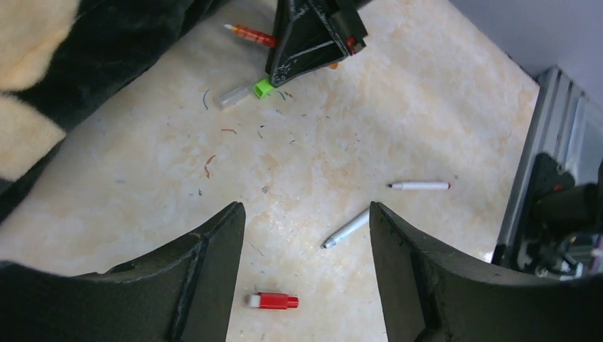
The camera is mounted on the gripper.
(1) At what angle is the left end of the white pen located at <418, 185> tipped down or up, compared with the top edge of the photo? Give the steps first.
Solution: Ends: left <387, 185>; right <450, 185>
Result: 0 deg.
